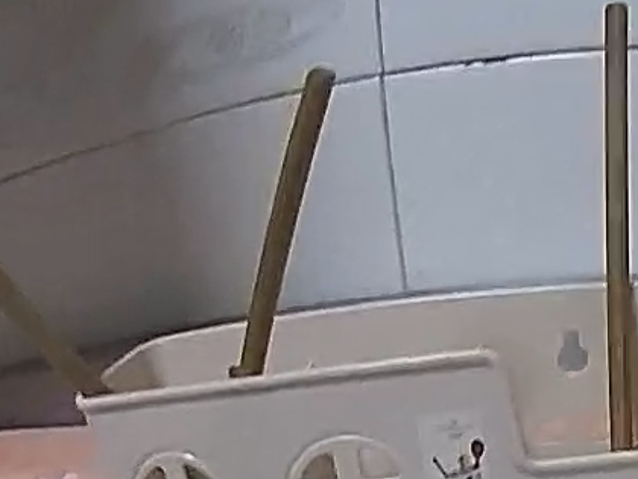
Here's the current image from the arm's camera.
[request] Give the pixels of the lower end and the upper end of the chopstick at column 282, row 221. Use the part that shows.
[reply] column 250, row 378 and column 324, row 67
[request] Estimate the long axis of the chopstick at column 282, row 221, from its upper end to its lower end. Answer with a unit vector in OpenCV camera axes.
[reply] (-0.19, 0.89, 0.42)
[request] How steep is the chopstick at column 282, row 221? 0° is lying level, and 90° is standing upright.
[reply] 63°
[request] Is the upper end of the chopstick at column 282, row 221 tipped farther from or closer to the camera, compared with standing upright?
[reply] Closer to the camera
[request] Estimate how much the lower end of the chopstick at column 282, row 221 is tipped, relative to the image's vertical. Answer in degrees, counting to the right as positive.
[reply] -13
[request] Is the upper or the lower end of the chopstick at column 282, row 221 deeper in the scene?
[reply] The lower end
